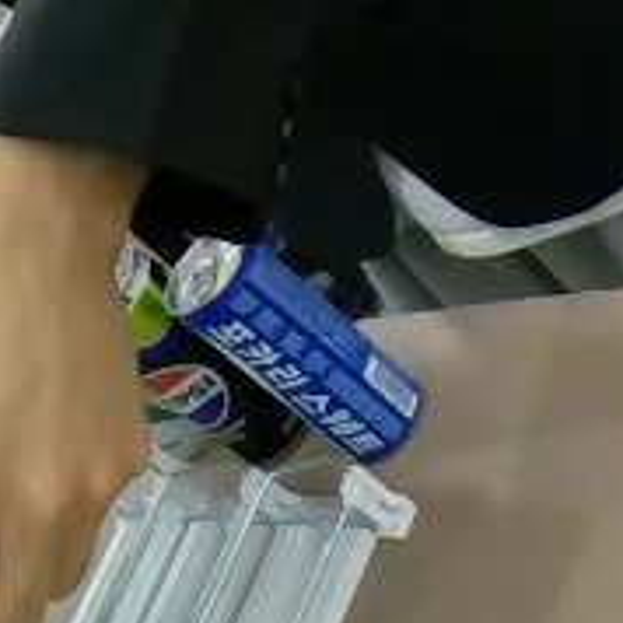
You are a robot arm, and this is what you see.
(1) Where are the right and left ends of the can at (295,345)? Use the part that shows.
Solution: (405,441) and (183,253)
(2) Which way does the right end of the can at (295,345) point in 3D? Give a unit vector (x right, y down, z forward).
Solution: (0.65, 0.57, 0.50)
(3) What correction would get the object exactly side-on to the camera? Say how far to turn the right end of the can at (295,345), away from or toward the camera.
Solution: turn it toward the camera by 31°
